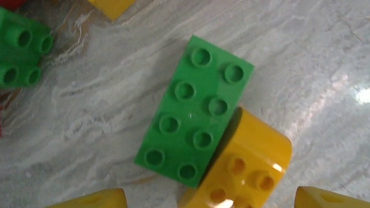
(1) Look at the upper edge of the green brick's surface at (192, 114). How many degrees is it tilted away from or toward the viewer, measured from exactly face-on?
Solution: 8 deg toward.
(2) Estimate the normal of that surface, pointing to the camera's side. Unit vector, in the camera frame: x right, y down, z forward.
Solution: (0.00, 0.09, -1.00)
